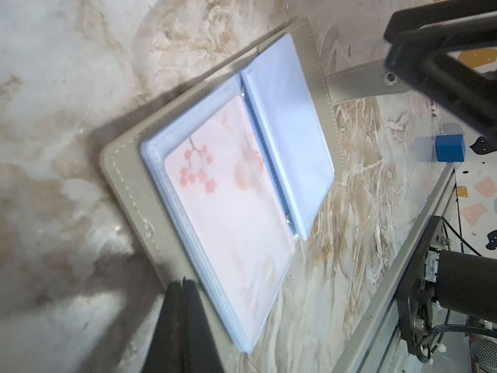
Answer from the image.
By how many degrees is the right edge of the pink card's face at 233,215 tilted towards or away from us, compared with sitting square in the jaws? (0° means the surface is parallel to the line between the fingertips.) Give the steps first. Normal (right, down, forward): (0.82, 0.01, -0.57)
Line between the fingertips: (0.97, -0.02, 0.25)
Result: away by 41°
